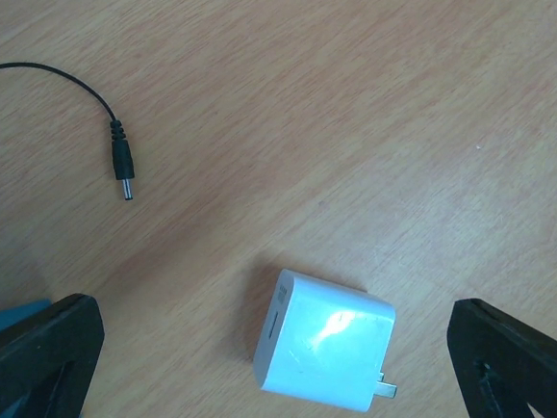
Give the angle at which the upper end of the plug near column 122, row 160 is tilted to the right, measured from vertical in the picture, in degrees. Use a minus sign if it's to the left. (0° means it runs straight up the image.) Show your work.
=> Ends: upper column 116, row 119; lower column 129, row 200
Result: -9
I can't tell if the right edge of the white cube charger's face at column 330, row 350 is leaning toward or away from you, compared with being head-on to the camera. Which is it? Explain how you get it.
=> Normal (right, down, forward): x=0.20, y=0.05, z=-0.98
Result: away
